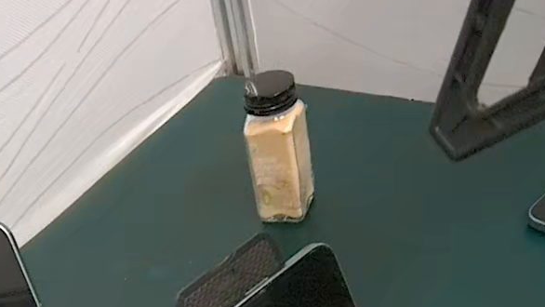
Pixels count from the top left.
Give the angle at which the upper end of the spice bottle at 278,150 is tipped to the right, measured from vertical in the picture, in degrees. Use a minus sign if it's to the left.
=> -7
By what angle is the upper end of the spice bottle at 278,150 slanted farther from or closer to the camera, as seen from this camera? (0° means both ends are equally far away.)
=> 28° closer
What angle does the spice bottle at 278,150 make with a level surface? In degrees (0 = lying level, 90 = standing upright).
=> 87°
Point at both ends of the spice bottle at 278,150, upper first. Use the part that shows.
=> 269,69 and 288,224
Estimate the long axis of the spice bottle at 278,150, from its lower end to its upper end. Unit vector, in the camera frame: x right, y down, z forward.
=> [-0.15, -0.87, -0.46]
